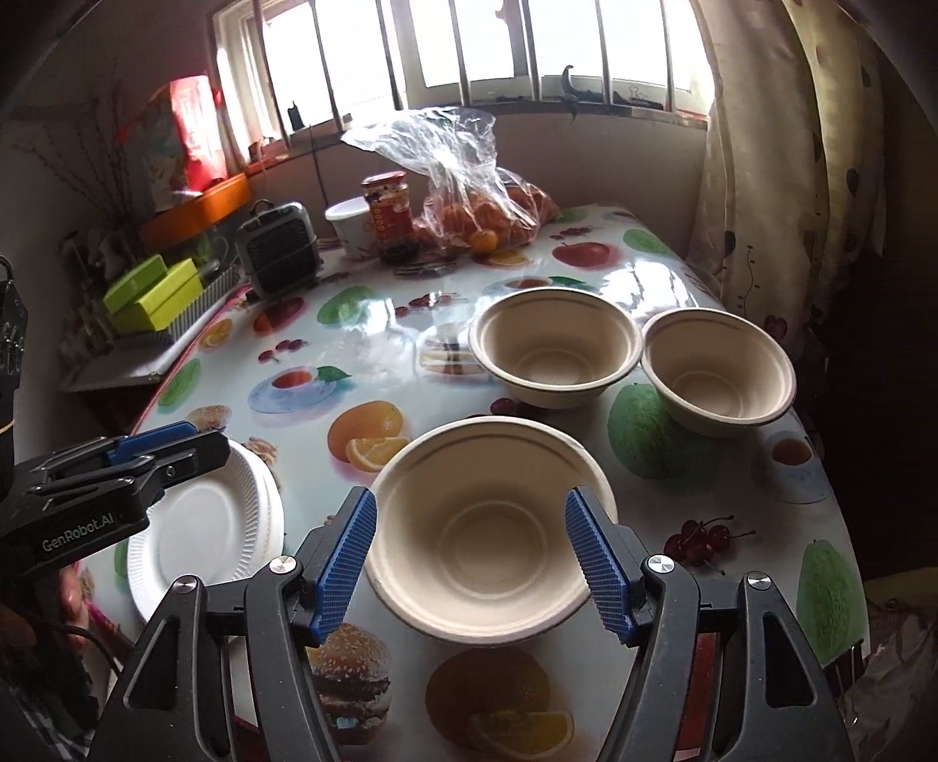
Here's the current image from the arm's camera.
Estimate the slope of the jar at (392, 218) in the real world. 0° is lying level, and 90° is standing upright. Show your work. Ends: lower (401, 263); upper (383, 173)
Axis, upper to lower (right, down, forward): [0.09, 0.72, 0.69]
Up: [-0.13, -0.72, -0.68]
Result: 88 deg
